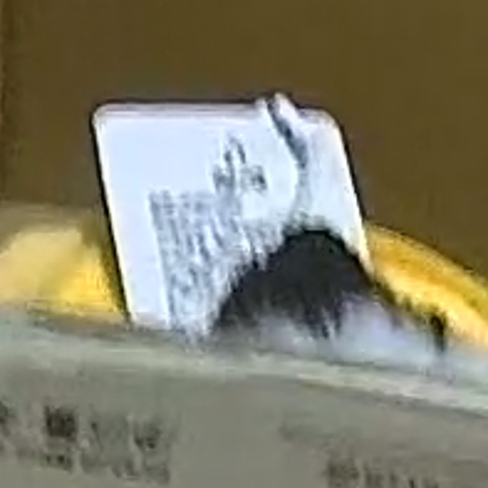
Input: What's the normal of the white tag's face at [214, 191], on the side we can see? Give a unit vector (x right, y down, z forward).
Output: [0.38, -0.32, -0.87]
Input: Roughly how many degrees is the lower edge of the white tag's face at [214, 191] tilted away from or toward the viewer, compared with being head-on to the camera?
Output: toward the viewer by 22 degrees
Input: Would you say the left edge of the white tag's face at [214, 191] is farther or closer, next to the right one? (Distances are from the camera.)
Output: closer
